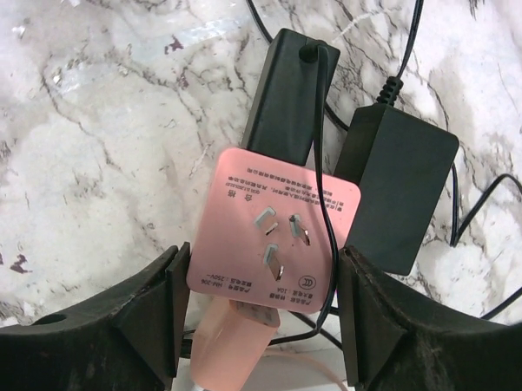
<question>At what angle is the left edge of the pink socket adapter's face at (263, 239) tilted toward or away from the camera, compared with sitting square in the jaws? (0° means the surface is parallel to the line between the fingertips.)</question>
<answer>toward by 11°</answer>
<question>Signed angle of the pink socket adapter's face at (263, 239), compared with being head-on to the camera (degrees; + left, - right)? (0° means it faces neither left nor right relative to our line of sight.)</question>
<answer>-8</answer>
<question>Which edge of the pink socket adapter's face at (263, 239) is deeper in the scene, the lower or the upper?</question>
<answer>lower</answer>
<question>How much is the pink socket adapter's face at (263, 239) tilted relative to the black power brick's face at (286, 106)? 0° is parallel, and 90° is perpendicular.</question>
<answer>4°</answer>
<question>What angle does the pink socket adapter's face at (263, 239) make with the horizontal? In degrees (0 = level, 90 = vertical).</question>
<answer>3°</answer>
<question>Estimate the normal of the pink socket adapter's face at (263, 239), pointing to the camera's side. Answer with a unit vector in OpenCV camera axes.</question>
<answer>x=0.13, y=0.15, z=-0.98</answer>
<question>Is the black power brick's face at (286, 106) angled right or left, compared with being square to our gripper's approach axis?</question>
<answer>right</answer>
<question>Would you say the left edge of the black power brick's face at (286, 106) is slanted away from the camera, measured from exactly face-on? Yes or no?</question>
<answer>no</answer>
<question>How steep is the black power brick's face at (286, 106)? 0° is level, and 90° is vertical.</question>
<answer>7°</answer>
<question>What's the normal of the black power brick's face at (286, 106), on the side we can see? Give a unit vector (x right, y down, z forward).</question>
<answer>x=0.09, y=0.11, z=-0.99</answer>
